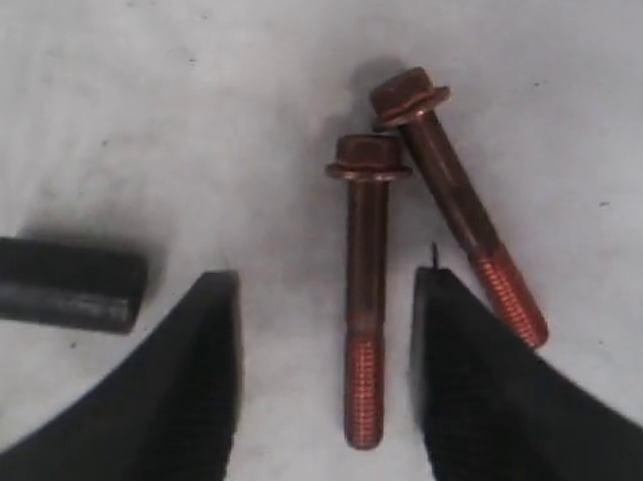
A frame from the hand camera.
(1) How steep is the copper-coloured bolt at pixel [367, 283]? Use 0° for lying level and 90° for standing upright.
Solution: 5°.
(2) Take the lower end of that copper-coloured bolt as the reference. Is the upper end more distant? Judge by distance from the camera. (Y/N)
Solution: N
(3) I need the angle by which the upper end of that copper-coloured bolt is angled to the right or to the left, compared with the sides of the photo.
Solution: 2° to the right.
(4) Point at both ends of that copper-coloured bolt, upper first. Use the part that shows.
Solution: [371, 134] and [362, 449]
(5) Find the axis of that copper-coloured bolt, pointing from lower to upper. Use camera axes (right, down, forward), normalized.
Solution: (0.03, -0.98, -0.18)
